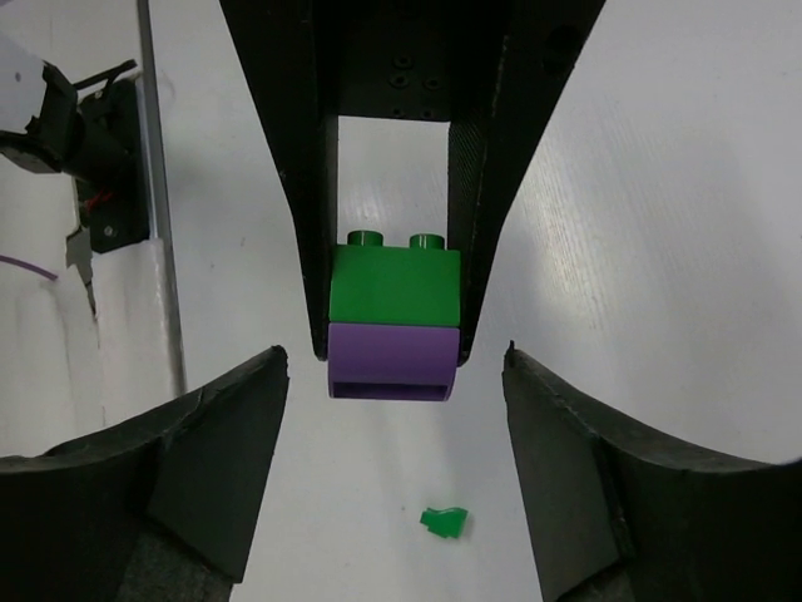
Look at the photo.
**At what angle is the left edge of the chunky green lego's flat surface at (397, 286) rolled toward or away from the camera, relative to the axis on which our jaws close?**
toward by 7 degrees

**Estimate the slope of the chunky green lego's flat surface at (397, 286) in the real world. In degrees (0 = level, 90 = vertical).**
23 degrees

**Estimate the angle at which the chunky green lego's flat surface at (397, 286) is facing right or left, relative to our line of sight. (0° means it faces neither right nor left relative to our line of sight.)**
right by 5 degrees

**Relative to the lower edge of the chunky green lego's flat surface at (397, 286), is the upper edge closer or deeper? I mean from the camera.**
deeper

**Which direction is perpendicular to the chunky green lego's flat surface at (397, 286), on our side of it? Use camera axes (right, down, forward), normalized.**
[0.08, -0.14, -0.99]

